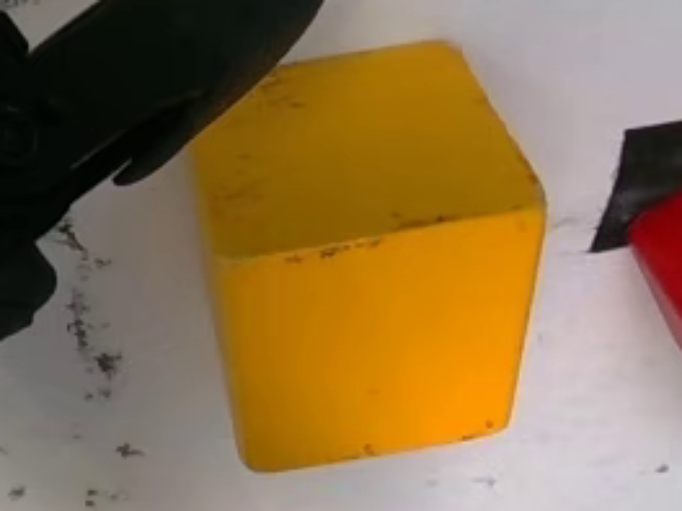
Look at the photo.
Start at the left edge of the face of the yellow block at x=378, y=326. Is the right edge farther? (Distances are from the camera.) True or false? true
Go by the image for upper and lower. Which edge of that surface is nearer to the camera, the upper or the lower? the upper edge
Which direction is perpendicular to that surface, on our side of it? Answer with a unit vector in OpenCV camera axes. x=0.23, y=0.63, z=-0.74
